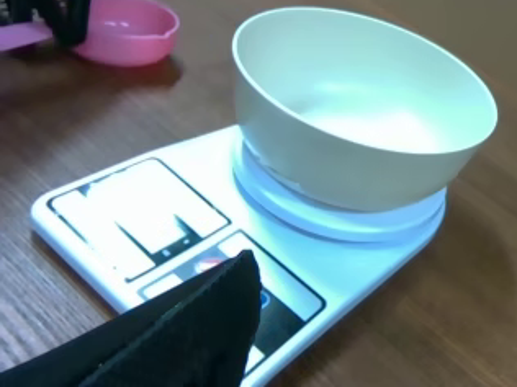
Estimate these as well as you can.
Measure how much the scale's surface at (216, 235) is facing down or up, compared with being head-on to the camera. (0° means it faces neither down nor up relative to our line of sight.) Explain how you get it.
Normal (right, down, forward): x=0.09, y=-0.69, z=-0.72
Result: 40° up.
